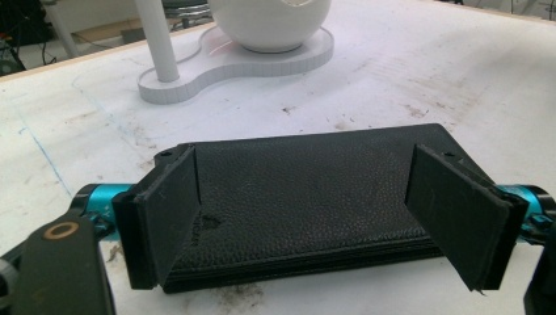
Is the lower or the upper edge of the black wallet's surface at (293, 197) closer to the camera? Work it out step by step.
Normal (right, down, forward): [0.01, -0.75, -0.67]
Result: the lower edge
